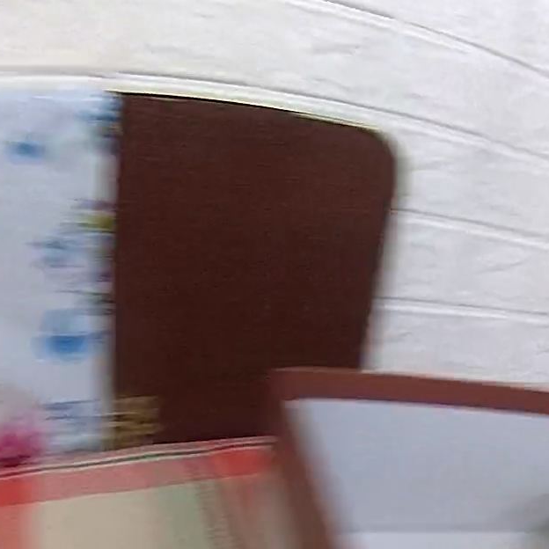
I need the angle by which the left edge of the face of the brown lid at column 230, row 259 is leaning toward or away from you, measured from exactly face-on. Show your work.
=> Normal (right, down, forward): (0.39, 0.21, -0.89)
Result: toward by 20°
